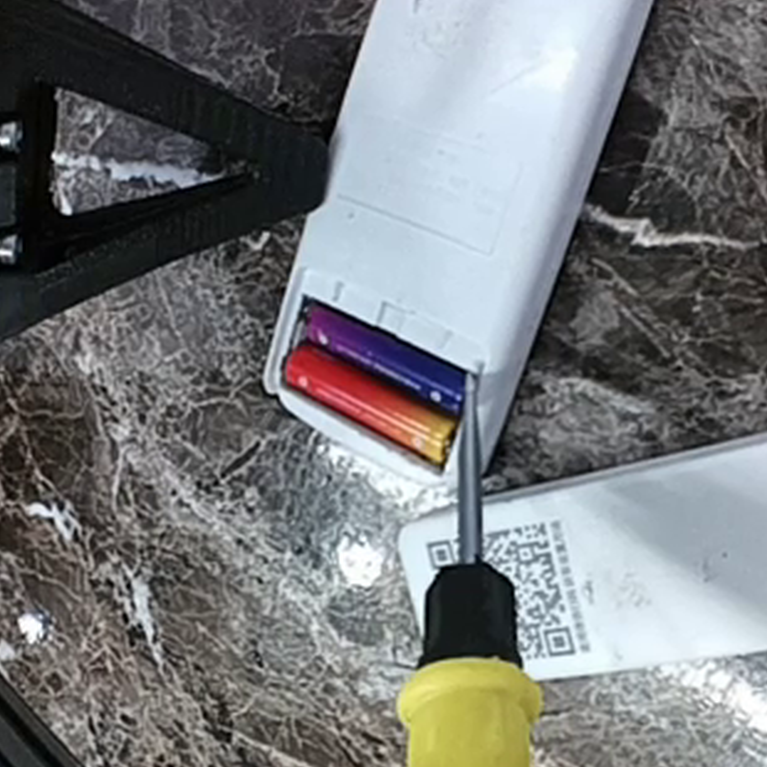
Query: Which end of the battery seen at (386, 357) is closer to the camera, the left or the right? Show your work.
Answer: Ends: left (303, 316); right (468, 397)
Axis, right to left (right, down, forward): x=-0.80, y=-0.41, z=0.44
Result: The right end
